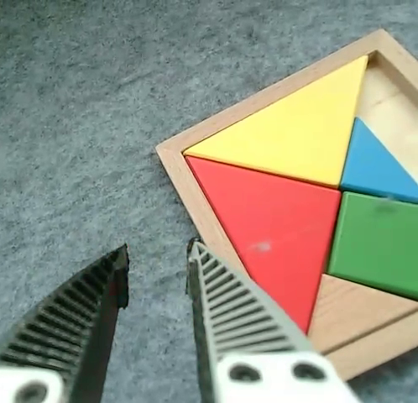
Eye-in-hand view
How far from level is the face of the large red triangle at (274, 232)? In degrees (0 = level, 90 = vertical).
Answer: 2°
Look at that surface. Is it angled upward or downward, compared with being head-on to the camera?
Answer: Upward
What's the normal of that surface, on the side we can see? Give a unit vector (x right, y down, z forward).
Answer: (-0.12, -0.34, -0.93)
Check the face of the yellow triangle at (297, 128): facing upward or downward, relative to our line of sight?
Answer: Upward
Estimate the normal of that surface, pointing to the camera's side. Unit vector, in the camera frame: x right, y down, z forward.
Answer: (-0.10, -0.37, -0.92)
